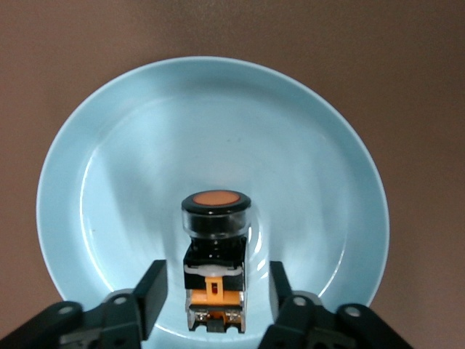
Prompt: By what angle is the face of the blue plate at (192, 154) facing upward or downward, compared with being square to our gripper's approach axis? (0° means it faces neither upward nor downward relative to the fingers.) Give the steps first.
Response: Normal (right, down, forward): (-0.07, 0.26, -0.96)
Fingers: (0.01, -0.08, 1.00)
Result: 10 degrees down

